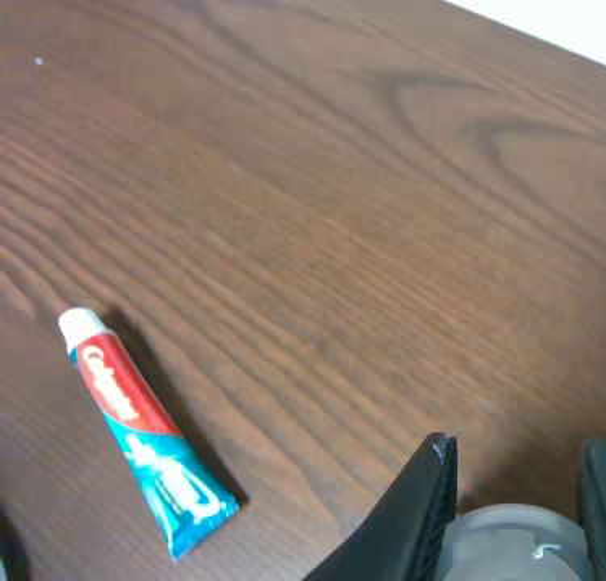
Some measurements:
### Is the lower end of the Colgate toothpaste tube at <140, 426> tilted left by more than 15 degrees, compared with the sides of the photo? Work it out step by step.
Ends: lower <206, 539>; upper <72, 308>
Result: no

